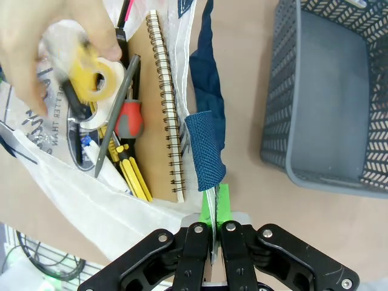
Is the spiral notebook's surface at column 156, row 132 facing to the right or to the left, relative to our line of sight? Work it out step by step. Normal (right, down, forward): [-0.71, 0.14, -0.69]
Result: to the left
